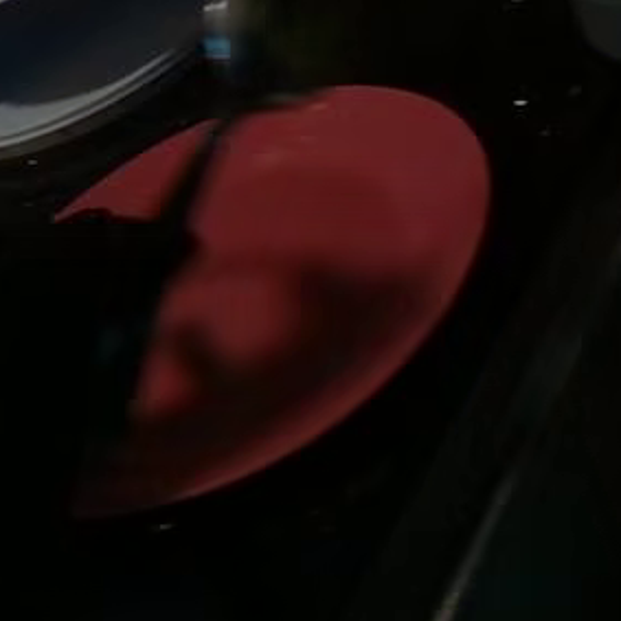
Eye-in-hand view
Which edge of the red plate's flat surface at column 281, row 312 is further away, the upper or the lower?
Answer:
the upper edge
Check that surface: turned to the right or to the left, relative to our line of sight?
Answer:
to the left
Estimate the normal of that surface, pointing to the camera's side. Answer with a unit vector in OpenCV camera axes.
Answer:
[-0.39, -0.70, -0.60]
